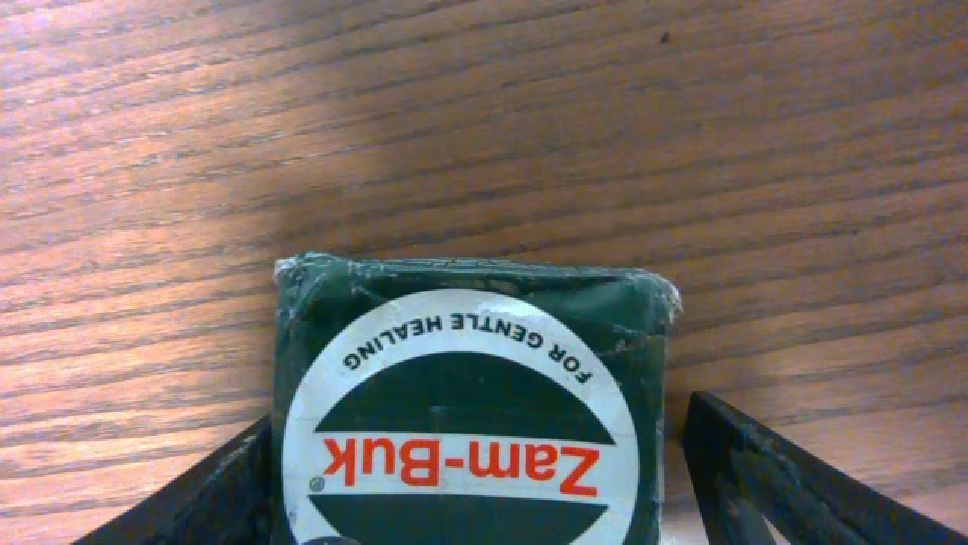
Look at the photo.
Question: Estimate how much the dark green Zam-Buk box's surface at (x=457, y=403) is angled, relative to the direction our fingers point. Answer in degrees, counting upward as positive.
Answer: 29

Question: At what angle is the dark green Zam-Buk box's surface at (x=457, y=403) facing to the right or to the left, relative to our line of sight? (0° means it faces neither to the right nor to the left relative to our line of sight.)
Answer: Left by 5°.

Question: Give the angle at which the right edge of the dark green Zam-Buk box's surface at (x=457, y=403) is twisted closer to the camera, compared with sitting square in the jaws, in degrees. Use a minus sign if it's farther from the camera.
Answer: 2

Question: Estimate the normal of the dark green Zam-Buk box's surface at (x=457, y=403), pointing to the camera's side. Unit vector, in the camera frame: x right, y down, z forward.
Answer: x=-0.03, y=-0.08, z=-1.00

